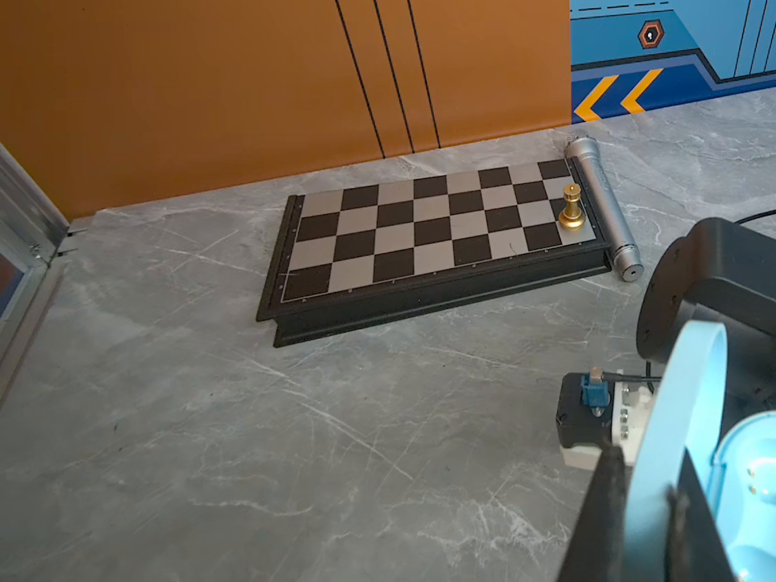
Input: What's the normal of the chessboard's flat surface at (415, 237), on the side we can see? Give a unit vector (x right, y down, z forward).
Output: (-0.26, -0.65, -0.72)
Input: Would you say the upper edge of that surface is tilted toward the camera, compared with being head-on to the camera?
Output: No
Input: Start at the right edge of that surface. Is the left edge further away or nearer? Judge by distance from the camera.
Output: Further away
